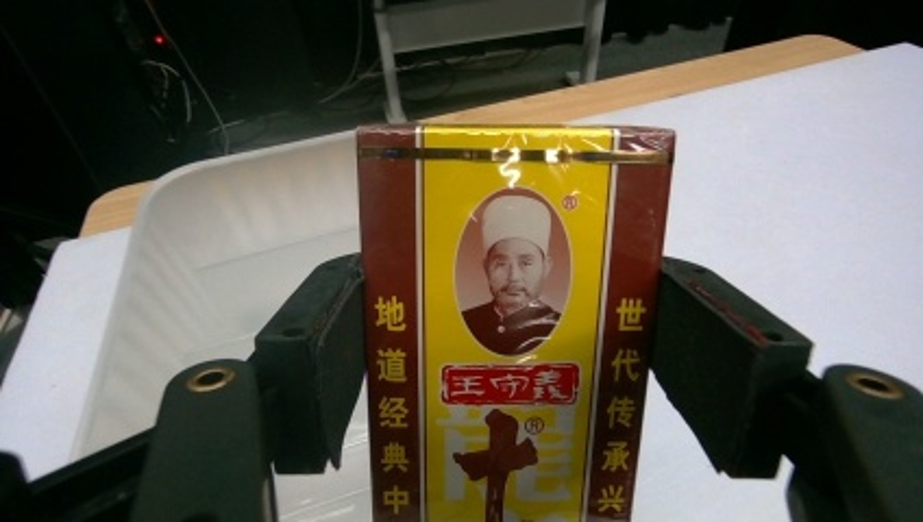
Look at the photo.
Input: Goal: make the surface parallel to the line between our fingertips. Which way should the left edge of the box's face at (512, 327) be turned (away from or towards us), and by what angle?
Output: 0°
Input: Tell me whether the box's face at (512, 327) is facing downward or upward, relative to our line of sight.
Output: down
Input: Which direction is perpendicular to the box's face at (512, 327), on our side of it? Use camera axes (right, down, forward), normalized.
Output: [0.00, 0.18, -0.98]
